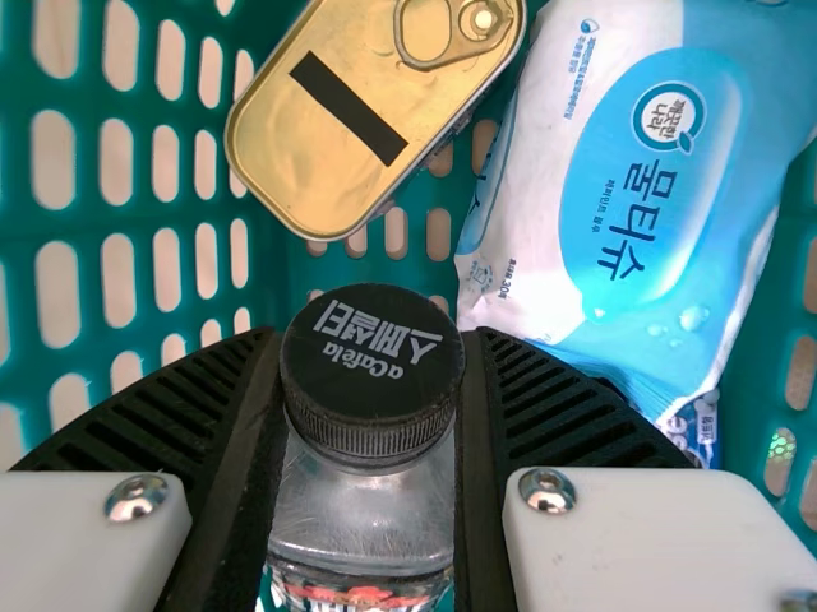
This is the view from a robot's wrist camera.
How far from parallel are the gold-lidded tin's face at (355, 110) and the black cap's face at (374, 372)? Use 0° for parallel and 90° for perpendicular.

55 deg

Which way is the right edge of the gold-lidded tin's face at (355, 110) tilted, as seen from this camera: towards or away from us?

Towards us

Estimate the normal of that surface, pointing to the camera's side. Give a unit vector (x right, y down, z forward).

(-0.14, 0.24, -0.96)

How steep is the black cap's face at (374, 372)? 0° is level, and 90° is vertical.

55 deg

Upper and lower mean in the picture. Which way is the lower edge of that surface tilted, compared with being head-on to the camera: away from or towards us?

Towards us

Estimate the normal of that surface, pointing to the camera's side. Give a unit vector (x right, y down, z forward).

(0.05, -0.64, -0.77)

